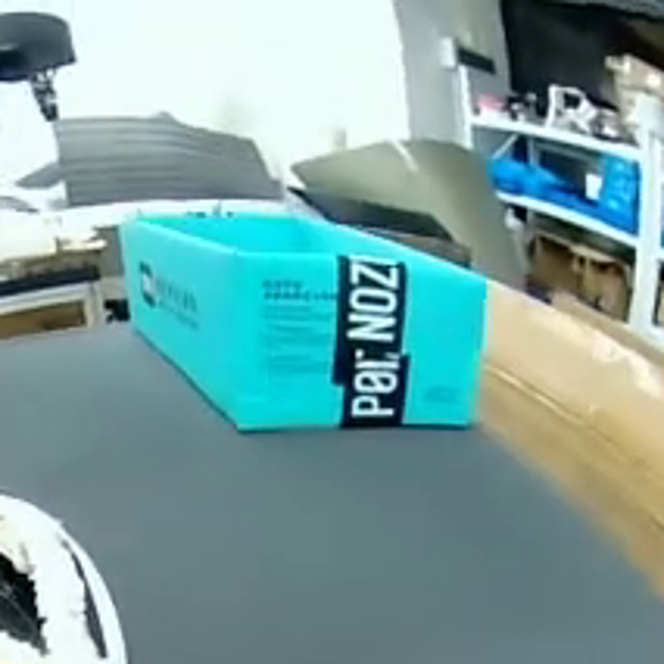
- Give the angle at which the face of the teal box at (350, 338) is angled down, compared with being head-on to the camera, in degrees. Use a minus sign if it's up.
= 19
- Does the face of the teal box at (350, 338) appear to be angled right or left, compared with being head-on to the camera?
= right
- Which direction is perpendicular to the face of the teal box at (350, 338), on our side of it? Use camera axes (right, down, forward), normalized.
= x=0.47, y=0.27, z=-0.84
